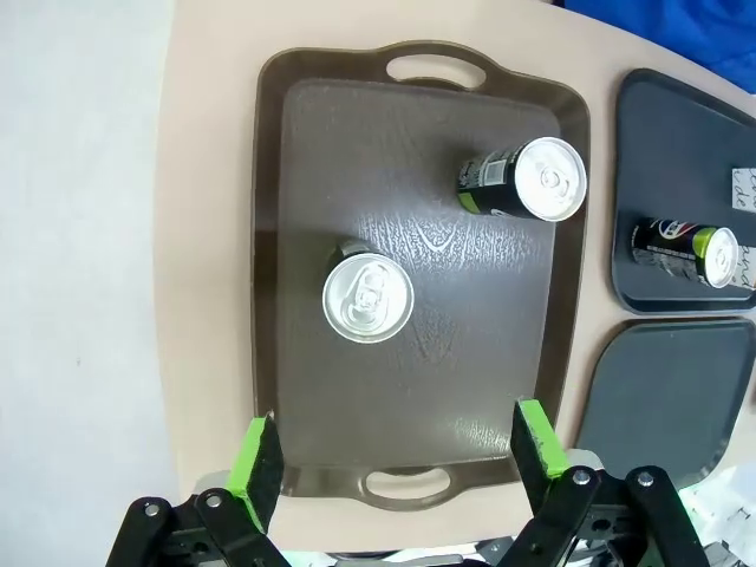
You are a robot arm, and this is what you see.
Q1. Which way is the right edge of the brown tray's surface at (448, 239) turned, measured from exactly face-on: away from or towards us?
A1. away

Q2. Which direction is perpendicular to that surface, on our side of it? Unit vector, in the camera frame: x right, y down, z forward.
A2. x=0.13, y=0.18, z=-0.97

